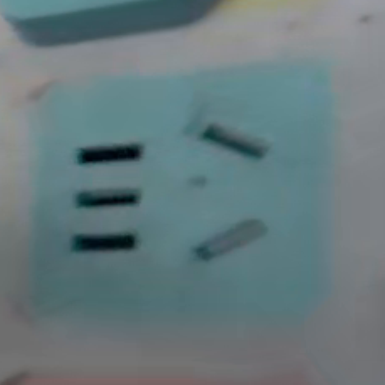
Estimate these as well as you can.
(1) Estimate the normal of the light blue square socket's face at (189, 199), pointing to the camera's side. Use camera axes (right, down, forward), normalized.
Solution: x=-0.11, y=-0.31, z=-0.95
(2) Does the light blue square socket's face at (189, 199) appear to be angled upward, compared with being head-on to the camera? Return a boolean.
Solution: True
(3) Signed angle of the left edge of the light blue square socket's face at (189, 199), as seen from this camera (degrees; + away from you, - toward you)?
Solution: 7
